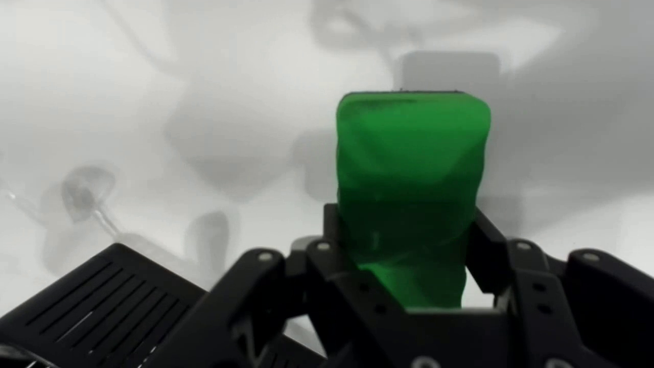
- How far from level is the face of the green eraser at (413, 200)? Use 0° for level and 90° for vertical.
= 8°
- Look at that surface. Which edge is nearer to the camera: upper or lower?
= Upper
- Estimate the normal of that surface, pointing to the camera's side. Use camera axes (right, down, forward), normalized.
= (-0.05, 0.36, -0.93)
